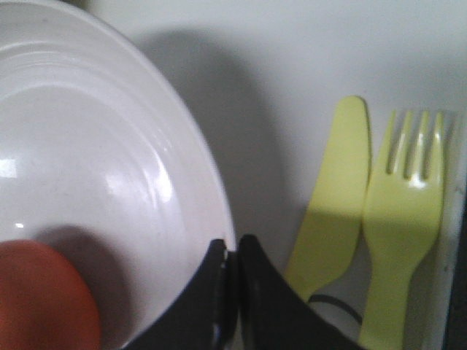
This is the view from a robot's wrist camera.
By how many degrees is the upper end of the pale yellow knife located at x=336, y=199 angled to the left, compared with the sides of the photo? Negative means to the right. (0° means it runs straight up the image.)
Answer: -14
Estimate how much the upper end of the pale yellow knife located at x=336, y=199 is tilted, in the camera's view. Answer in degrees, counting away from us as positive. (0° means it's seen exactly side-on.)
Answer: 4
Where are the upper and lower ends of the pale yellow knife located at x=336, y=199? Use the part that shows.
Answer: x=362, y=97 and x=310, y=302
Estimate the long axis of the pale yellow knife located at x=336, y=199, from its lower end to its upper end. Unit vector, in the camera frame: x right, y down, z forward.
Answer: [0.27, -0.96, 0.06]
